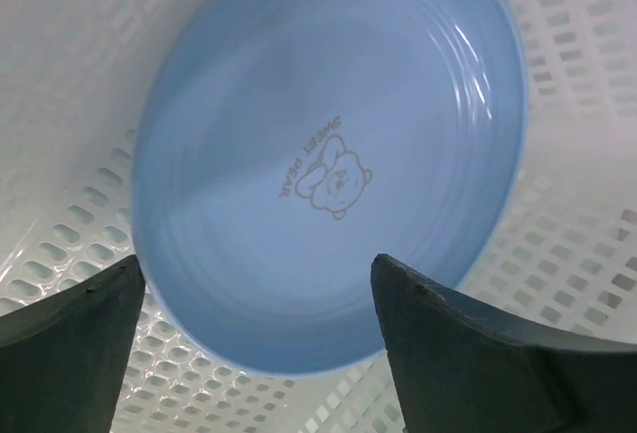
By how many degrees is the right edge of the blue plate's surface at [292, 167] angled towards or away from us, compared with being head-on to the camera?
away from us by 28 degrees

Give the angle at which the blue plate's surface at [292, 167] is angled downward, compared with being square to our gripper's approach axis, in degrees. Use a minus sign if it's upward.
-28

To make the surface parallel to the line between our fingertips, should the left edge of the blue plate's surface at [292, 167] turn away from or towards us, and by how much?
turn it away from us by 23 degrees

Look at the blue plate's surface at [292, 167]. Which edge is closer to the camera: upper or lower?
the upper edge

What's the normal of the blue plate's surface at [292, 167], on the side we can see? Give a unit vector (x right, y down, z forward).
x=0.51, y=0.34, z=-0.79

